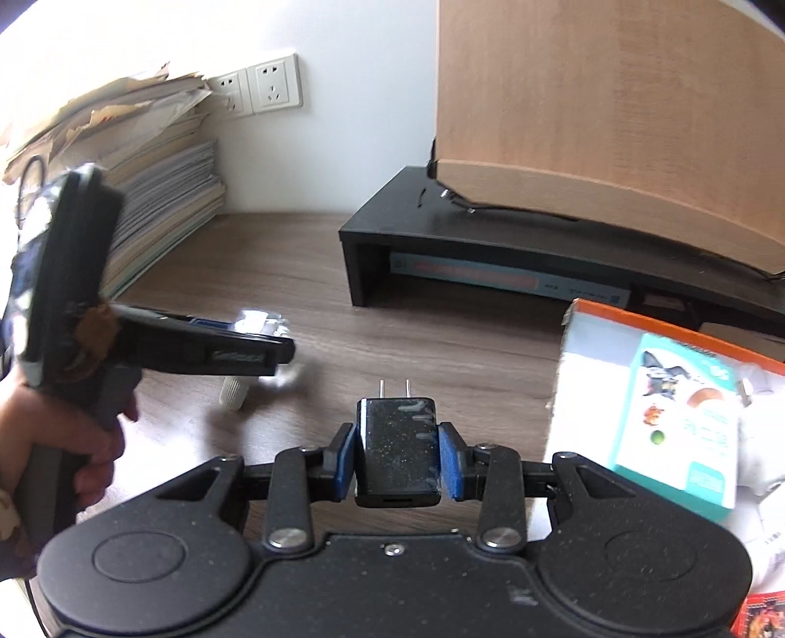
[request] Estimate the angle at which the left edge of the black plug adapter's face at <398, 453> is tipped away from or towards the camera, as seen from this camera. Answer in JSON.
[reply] {"direction": "towards", "degrees": 1}
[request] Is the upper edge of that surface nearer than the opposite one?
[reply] No
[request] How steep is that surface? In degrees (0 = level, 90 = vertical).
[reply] 9°
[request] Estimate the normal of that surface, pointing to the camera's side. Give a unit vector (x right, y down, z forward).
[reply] (0.00, -0.69, -0.73)
